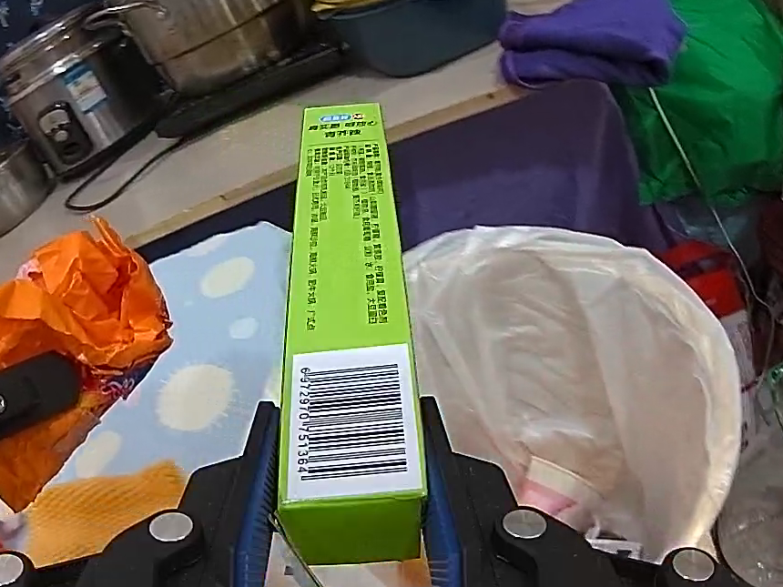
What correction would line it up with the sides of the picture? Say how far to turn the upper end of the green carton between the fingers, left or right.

turn it 1° right

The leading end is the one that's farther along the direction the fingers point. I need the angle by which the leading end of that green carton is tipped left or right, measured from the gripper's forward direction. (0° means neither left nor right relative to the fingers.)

1° left

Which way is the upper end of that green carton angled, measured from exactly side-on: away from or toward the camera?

away from the camera

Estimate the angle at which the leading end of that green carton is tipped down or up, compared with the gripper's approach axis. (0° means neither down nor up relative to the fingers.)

30° up

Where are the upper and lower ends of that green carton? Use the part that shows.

(x=344, y=104) and (x=352, y=564)

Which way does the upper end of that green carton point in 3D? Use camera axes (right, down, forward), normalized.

x=-0.07, y=-0.72, z=0.69

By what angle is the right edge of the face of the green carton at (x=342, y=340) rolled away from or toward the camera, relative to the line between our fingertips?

6° toward the camera

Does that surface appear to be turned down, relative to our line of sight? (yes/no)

no

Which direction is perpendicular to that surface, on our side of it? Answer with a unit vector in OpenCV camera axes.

x=-0.04, y=-0.69, z=-0.72

